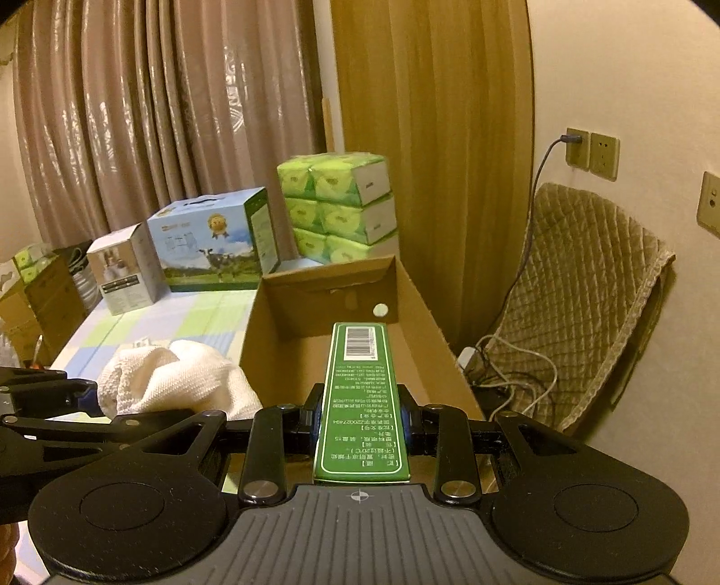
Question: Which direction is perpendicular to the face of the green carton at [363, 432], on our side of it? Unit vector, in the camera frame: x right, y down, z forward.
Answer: x=-0.02, y=-0.93, z=-0.38

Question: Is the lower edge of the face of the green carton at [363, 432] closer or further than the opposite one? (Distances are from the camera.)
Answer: closer

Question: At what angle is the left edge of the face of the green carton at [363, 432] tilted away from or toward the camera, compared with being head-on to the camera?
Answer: 1 degree away from the camera

